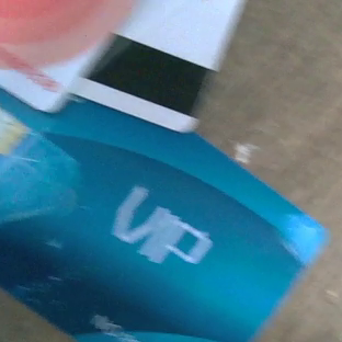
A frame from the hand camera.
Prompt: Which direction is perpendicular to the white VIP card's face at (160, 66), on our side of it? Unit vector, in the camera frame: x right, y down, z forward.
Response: [-0.19, -0.26, -0.95]

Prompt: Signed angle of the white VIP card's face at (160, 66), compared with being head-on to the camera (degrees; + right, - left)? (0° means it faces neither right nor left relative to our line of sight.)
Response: -12

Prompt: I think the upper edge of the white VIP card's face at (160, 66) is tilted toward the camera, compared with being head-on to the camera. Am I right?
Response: No.

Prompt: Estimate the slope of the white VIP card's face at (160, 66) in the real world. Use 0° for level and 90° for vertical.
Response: 1°.

